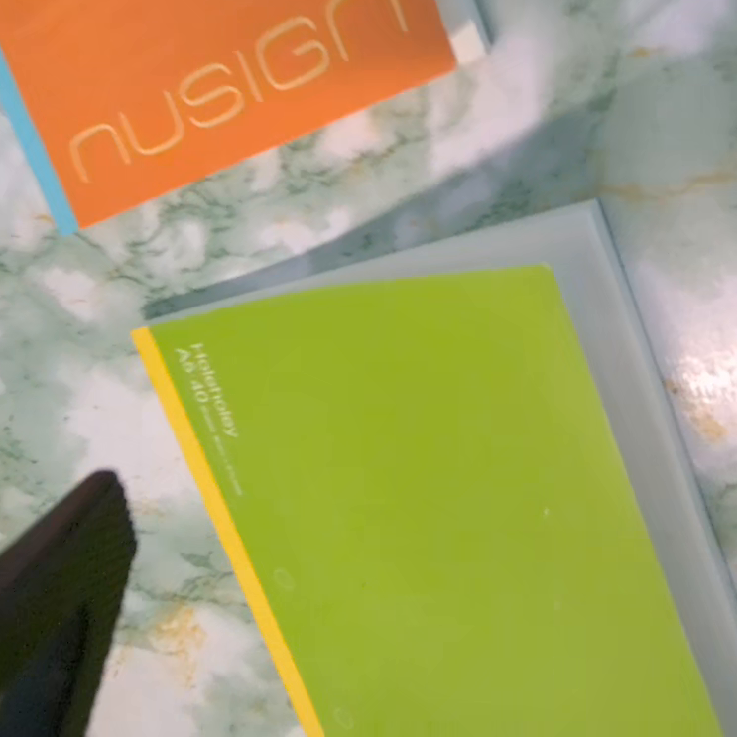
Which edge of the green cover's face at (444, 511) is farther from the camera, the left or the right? The left edge
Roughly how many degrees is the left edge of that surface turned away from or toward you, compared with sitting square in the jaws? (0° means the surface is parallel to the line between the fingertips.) 21 degrees away from me
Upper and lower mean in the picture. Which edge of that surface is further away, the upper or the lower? The lower edge
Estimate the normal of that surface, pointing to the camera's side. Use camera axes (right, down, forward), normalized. [-0.43, 0.51, -0.74]
